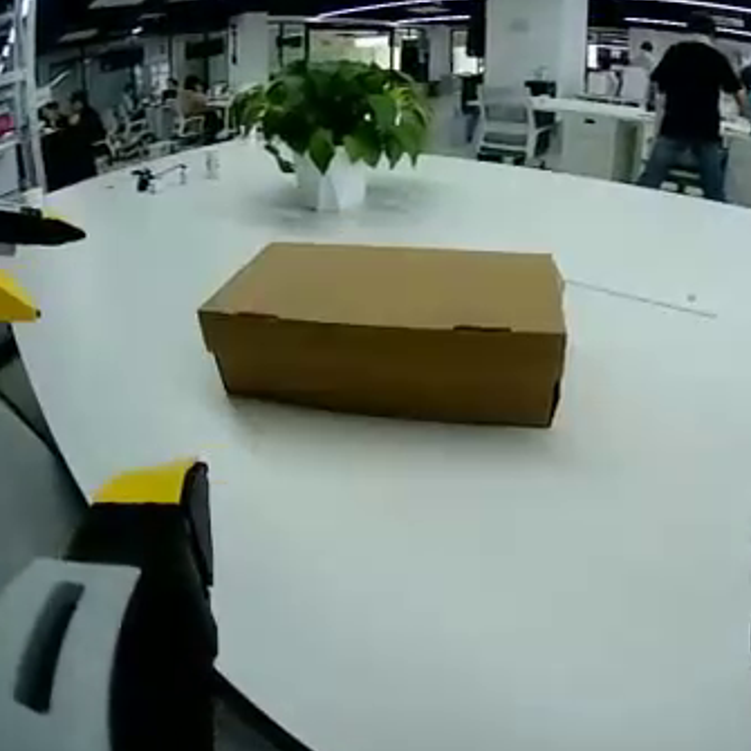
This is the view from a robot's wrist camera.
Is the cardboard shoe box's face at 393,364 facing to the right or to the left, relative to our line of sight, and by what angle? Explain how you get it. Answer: Normal (right, down, forward): [-0.24, 0.62, -0.75]
Result: 16 deg left
